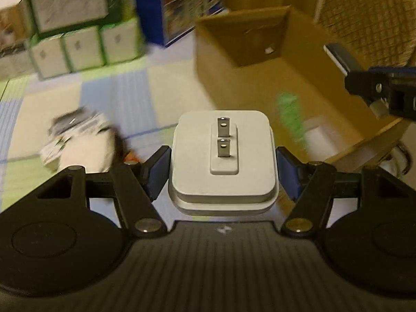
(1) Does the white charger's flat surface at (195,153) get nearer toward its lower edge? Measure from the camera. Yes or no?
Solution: yes
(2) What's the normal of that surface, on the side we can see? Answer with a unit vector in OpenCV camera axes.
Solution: (-0.06, -0.52, -0.85)
